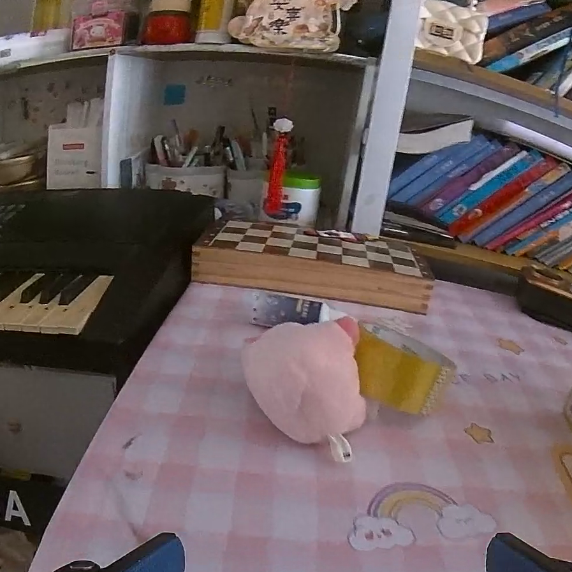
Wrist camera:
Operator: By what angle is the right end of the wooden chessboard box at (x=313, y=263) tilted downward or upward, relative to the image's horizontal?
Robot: 9° down
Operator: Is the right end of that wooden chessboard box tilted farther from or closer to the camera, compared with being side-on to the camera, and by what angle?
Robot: 2° closer
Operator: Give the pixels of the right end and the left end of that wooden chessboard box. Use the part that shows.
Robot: (x=432, y=286) and (x=193, y=247)
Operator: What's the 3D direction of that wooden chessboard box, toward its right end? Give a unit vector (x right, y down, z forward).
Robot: [0.98, 0.16, -0.08]
